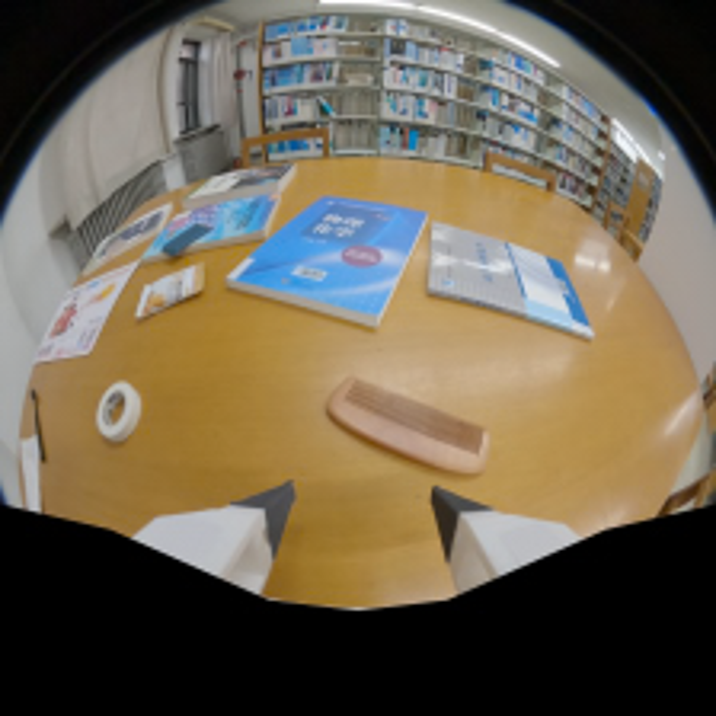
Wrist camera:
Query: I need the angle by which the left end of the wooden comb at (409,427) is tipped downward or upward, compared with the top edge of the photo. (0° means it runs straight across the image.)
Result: 23° up
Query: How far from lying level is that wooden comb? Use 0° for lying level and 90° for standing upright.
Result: 0°
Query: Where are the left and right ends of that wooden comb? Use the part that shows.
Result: (333,392) and (486,458)
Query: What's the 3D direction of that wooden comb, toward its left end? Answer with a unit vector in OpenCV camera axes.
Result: x=-0.89, y=-0.37, z=0.25
